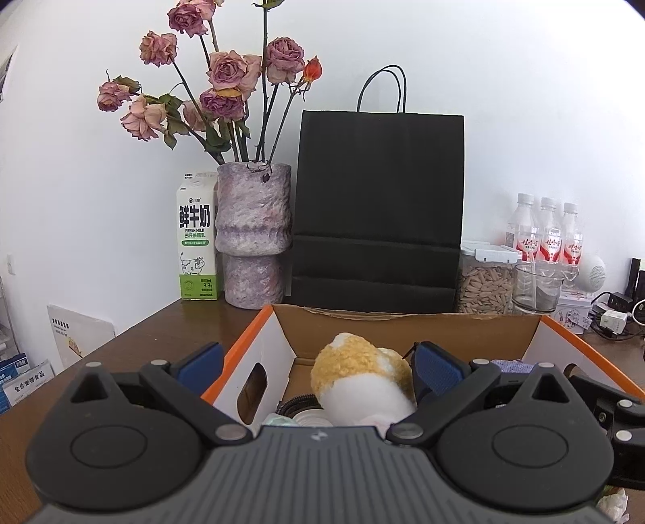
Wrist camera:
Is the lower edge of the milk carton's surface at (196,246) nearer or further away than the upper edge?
further away
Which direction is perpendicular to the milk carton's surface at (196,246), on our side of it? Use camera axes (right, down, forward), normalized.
x=0.11, y=0.19, z=-0.98
